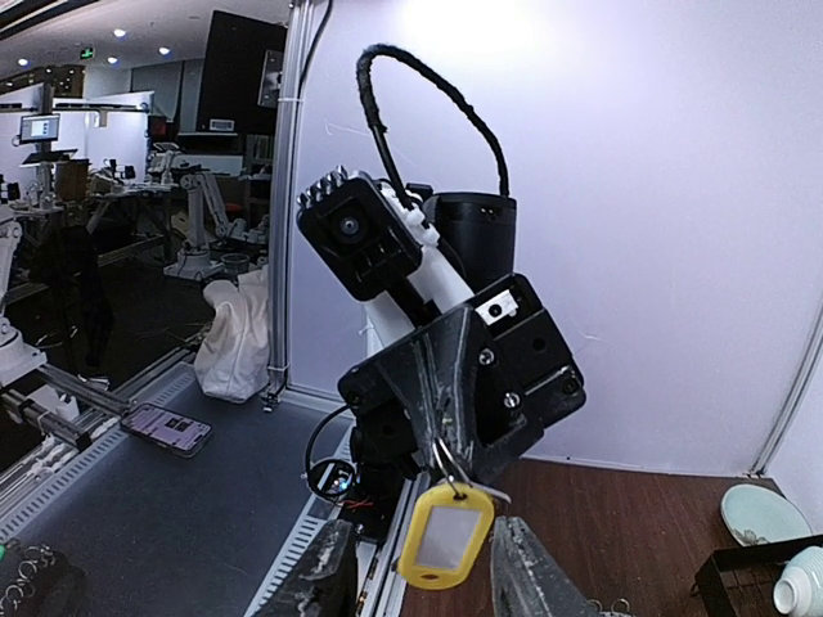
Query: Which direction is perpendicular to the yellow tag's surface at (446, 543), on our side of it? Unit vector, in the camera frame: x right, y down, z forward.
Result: [-0.07, 0.10, -0.99]
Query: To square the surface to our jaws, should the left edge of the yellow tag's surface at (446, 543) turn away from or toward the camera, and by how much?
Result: turn it toward the camera by 3 degrees
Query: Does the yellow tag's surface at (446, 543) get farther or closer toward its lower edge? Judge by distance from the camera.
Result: farther
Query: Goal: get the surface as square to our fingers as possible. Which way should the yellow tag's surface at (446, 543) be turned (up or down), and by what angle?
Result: turn it down by 18 degrees
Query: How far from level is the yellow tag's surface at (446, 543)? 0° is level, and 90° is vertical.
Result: 76 degrees
